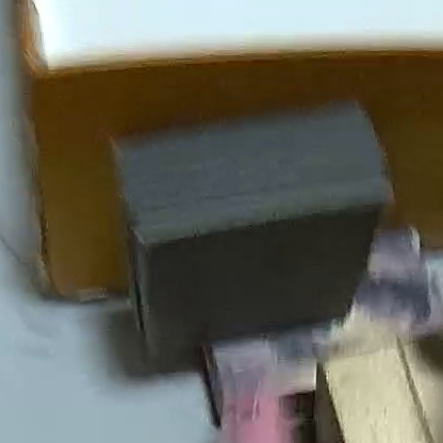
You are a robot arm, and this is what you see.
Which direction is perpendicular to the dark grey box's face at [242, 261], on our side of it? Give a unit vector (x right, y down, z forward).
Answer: [0.22, 0.78, -0.58]
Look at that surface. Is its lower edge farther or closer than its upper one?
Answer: farther
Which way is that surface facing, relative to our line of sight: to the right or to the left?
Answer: to the right
